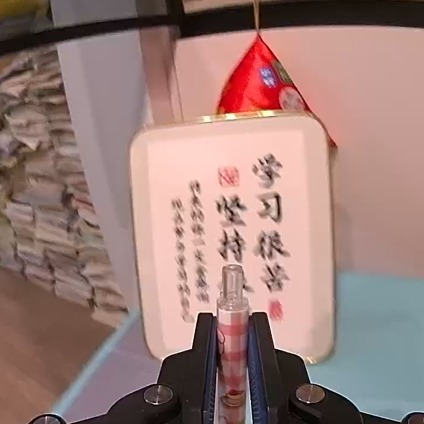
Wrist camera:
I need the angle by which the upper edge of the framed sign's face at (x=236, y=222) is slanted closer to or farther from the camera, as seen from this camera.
Closer by 4 deg
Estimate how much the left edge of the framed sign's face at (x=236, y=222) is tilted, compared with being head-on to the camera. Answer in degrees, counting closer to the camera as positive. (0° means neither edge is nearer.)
-6
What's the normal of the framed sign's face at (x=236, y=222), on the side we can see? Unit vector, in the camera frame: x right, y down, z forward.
[-0.18, 0.04, -0.98]
